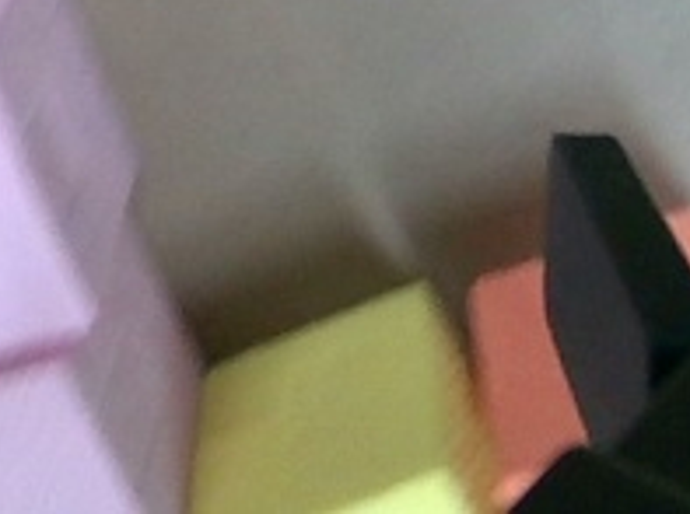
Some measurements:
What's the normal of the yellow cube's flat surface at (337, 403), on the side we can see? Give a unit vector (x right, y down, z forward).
x=-0.43, y=-0.73, z=-0.54

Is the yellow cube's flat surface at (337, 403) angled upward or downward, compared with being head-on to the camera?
Up.

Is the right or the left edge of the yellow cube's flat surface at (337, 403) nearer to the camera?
Right.

